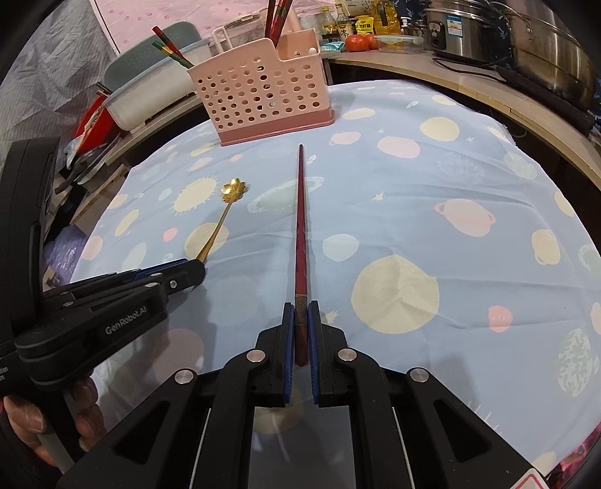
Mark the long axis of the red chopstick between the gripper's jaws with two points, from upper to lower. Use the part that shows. (301, 144) and (301, 365)
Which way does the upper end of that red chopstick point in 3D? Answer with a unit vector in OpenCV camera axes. [0.00, -0.72, 0.69]
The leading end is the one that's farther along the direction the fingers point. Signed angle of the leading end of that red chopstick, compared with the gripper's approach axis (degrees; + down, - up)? -33
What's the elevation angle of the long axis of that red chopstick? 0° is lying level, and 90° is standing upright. 5°
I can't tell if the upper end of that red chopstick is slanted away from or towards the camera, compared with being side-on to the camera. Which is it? away
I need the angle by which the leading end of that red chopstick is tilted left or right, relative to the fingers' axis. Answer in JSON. {"direction": "none", "degrees": 0}
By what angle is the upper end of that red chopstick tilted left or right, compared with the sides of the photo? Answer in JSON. {"direction": "none", "degrees": 0}
